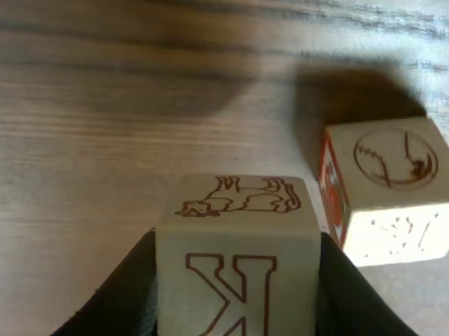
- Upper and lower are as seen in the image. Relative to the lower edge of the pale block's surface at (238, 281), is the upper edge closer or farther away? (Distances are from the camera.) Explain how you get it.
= Normal (right, down, forward): (-0.04, 0.40, -0.92)
Result: Closer
